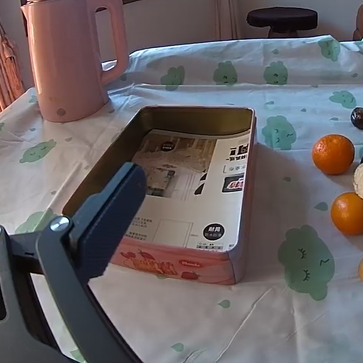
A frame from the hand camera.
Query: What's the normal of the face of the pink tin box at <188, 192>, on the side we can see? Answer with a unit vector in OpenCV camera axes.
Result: x=-0.19, y=-0.72, z=-0.67
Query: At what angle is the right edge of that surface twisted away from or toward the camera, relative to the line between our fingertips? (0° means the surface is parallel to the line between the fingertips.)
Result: 3° toward
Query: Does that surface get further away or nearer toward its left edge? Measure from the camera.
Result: further away
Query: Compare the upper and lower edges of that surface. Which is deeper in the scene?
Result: upper
